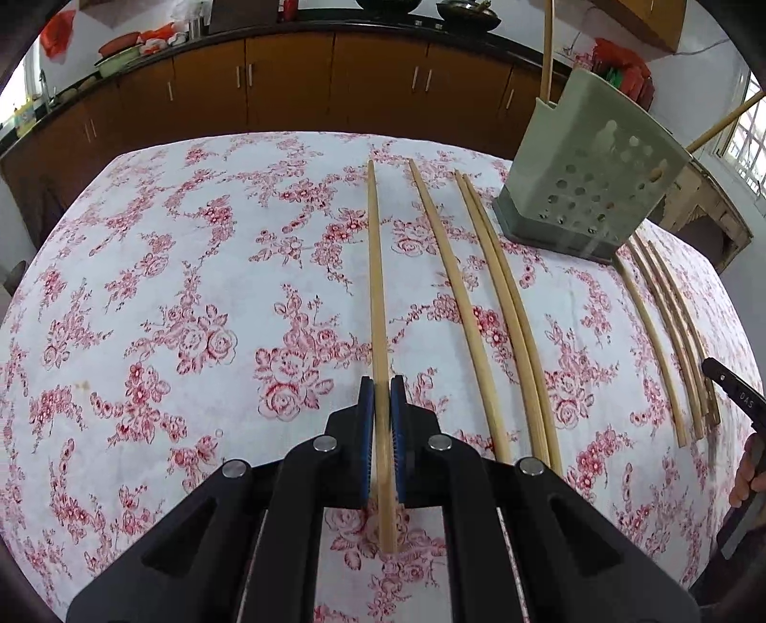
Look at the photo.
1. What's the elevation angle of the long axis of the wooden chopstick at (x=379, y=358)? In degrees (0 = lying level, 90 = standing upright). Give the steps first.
Ends: upper (x=371, y=159); lower (x=389, y=553)
Axis, lower to upper (right, down, forward): x=-0.05, y=-0.83, z=0.55
Up: x=0.14, y=-0.55, z=-0.83
Result: 0°
